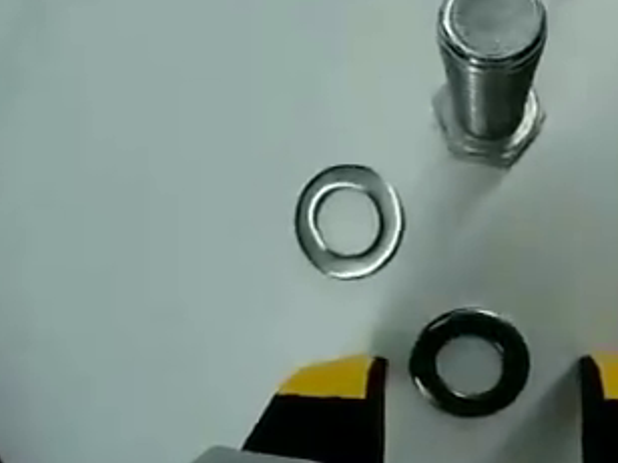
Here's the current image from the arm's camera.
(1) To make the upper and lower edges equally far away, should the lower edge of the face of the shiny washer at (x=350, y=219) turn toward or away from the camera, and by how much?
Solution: turn it away from the camera by 2°
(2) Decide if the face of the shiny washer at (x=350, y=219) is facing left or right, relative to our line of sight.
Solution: left
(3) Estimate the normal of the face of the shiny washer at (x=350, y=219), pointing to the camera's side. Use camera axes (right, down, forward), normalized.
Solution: (-0.40, 0.00, -0.92)
